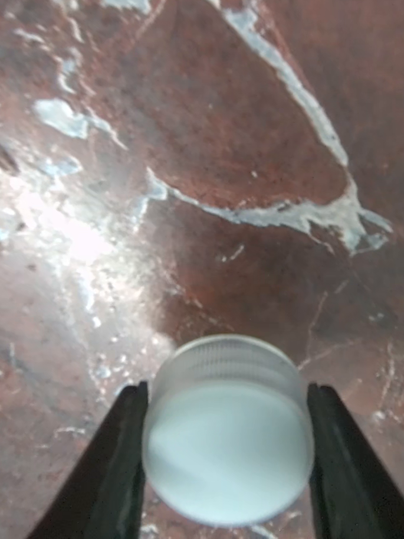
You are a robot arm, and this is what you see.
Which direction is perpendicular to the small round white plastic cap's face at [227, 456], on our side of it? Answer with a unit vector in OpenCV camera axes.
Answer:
[-0.05, 0.39, -0.92]
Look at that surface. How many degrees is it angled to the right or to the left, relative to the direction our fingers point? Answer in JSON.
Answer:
{"direction": "right", "degrees": 1}
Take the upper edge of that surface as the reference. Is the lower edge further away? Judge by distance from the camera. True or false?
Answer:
true
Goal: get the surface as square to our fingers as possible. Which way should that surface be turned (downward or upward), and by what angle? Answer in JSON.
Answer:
{"turn": "down", "degrees": 15}
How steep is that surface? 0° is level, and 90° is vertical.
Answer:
6 deg
